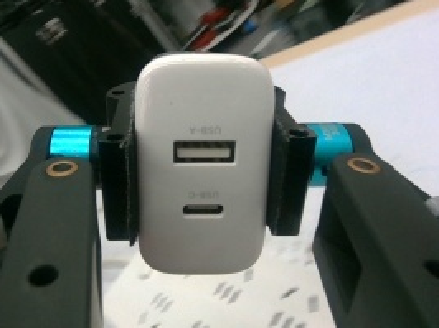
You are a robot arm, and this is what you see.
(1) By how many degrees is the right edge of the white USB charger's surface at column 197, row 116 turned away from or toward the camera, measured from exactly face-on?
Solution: 5 degrees away
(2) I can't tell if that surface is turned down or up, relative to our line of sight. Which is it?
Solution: down
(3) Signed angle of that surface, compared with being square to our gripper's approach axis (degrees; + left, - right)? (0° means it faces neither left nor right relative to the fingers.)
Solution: 0
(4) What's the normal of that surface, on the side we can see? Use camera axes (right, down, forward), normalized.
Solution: [0.15, 0.29, -0.94]
